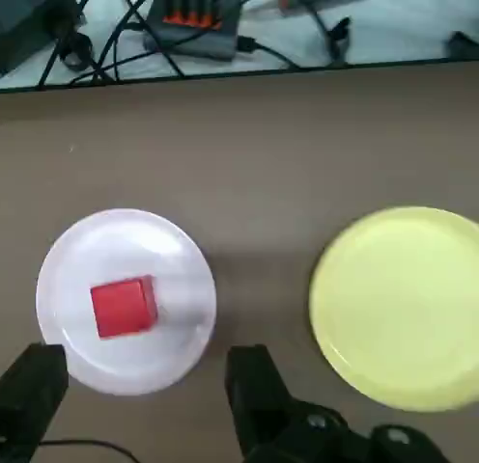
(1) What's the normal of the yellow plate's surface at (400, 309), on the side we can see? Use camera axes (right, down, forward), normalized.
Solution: [0.07, -0.04, -1.00]
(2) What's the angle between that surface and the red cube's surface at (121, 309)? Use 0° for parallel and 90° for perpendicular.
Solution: 2 degrees.
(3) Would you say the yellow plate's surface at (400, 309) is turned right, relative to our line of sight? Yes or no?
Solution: Yes.
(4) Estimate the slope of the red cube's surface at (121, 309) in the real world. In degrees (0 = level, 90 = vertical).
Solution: 2 degrees.
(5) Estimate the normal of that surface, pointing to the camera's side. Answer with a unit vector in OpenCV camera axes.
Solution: [0.10, -0.01, -1.00]
